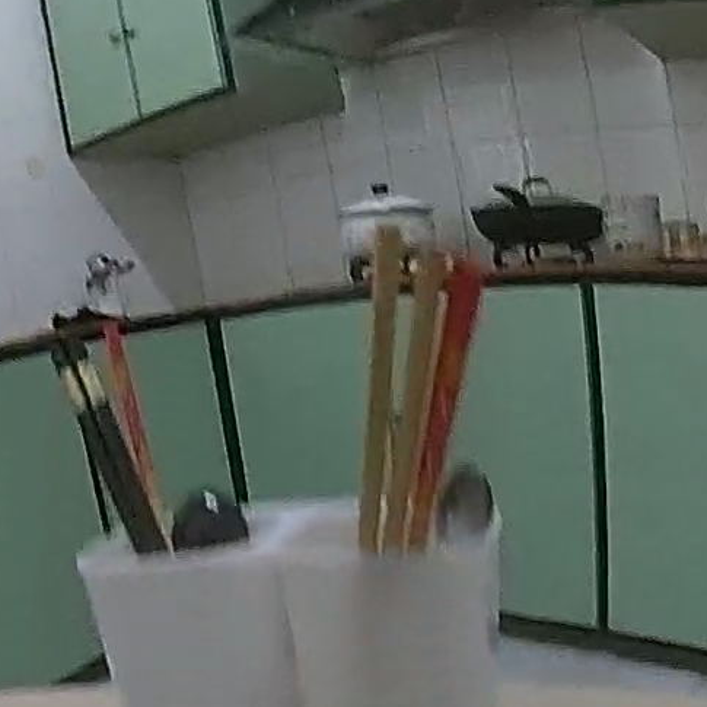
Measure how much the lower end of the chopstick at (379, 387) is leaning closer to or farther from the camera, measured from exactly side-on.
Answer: 26° farther.
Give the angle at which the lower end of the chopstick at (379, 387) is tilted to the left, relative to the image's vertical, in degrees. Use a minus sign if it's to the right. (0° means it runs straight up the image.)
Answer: 3
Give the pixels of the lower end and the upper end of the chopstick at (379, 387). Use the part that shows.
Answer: (368, 550) and (388, 226)
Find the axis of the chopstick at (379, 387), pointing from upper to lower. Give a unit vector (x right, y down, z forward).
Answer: (-0.04, 0.92, 0.38)
